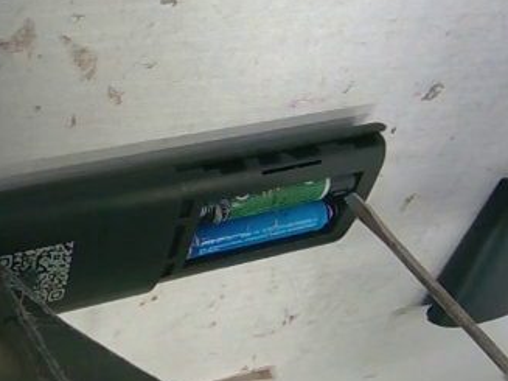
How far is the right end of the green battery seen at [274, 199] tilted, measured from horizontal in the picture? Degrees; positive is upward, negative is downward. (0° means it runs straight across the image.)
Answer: 12
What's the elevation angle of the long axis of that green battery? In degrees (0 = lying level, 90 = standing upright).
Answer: 2 deg
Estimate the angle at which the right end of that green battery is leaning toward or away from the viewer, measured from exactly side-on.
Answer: 42 deg away from the viewer
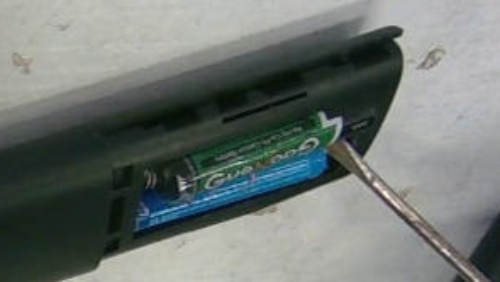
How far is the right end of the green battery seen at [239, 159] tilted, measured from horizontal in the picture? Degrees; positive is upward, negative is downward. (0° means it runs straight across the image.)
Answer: 18
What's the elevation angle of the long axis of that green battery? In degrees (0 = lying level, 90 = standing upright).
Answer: 2 deg
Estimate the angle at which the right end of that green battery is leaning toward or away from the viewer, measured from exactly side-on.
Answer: 33 deg away from the viewer
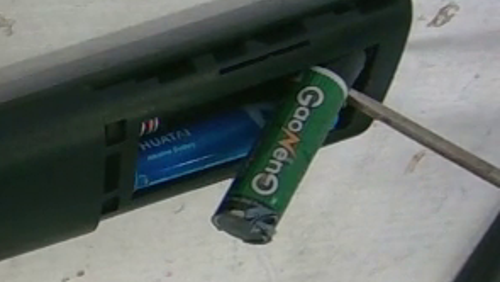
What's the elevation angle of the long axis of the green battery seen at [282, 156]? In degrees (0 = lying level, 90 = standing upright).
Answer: 32 deg
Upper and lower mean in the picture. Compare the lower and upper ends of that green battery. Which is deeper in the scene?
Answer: The upper end
